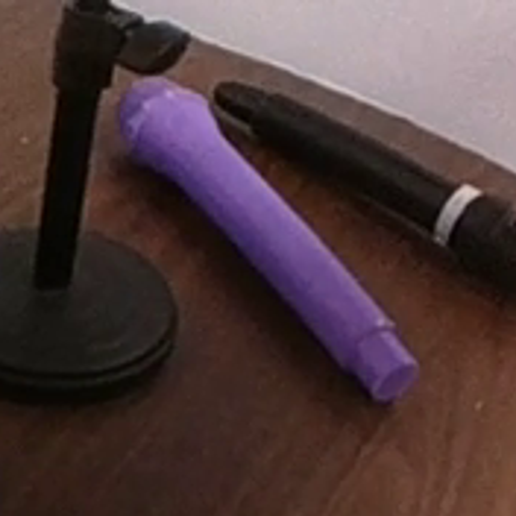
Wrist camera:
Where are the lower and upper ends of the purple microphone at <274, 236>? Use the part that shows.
<408, 389> and <131, 90>

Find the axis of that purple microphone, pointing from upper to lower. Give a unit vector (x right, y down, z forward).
x=0.53, y=0.62, z=-0.57

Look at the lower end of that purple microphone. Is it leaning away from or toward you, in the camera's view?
toward

